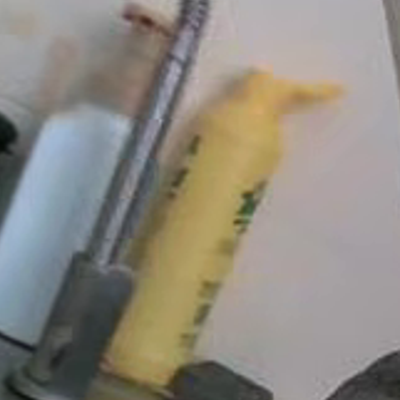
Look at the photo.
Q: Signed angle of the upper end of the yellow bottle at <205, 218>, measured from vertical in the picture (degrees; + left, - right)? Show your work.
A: Ends: upper <276, 55>; lower <134, 381>
Result: -24
